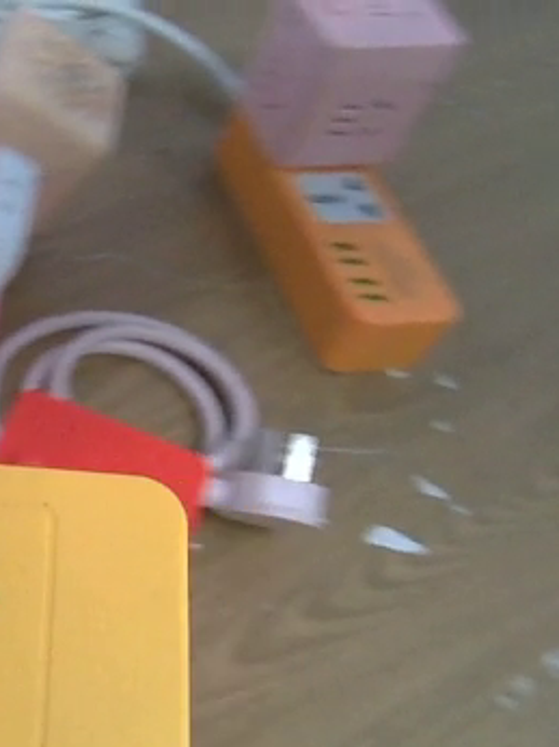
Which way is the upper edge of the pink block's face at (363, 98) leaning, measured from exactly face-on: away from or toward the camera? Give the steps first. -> Normal (right, down, forward): [0.38, 0.75, -0.55]
Result: Toward
